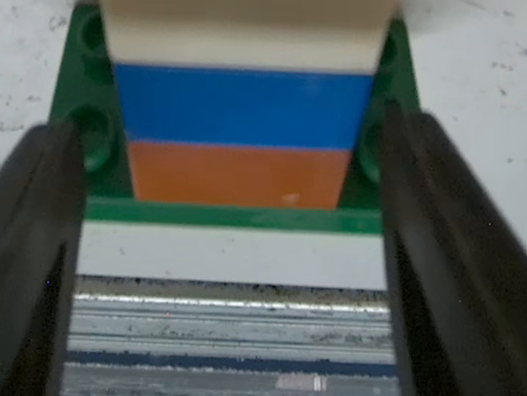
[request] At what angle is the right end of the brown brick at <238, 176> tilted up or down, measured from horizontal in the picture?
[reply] Down by 3 degrees.
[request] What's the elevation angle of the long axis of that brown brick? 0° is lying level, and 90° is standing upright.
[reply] 0 degrees.
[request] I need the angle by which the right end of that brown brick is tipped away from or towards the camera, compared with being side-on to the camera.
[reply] Away by 6 degrees.
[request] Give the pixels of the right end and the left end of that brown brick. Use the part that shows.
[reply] <351, 181> and <126, 171>
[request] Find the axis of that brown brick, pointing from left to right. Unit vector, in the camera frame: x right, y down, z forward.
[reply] [0.99, 0.02, 0.13]
